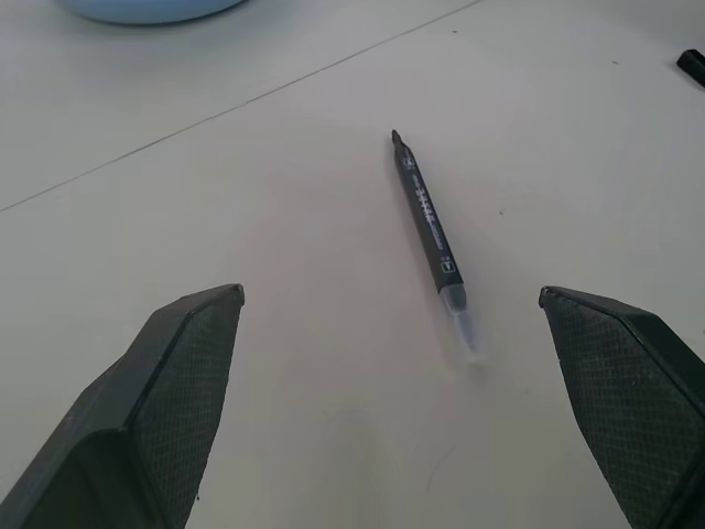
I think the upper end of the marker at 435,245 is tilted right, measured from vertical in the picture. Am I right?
no

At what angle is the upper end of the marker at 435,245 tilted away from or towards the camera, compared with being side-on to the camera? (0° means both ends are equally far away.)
37 degrees away from the camera

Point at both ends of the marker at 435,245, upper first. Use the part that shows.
395,130 and 476,361

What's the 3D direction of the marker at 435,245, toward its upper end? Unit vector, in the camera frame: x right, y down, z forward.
(-0.17, -0.81, 0.56)

